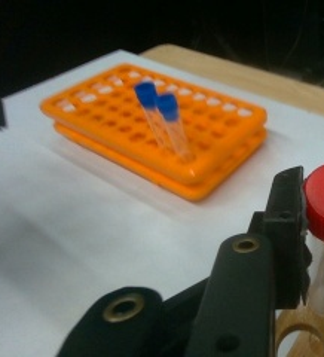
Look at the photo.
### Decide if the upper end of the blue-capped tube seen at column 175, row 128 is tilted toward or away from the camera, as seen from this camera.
Toward

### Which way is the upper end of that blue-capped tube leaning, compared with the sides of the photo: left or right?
Left

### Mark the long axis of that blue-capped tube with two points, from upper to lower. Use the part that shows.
column 164, row 94 and column 185, row 161

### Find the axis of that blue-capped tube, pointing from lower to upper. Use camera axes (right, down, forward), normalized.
x=-0.26, y=-0.67, z=-0.70

